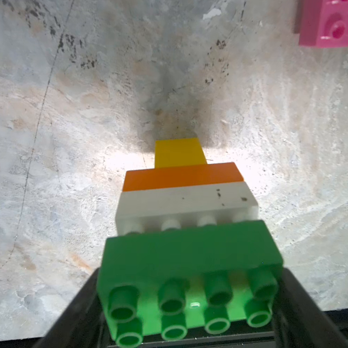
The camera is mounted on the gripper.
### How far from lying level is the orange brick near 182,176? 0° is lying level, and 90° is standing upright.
1°

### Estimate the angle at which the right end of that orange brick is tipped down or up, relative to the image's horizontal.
6° up

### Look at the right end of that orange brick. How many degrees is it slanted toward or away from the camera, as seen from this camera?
5° away from the camera

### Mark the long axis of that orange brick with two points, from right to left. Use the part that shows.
242,170 and 122,182

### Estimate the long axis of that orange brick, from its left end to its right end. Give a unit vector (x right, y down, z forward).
[1.00, -0.09, 0.04]

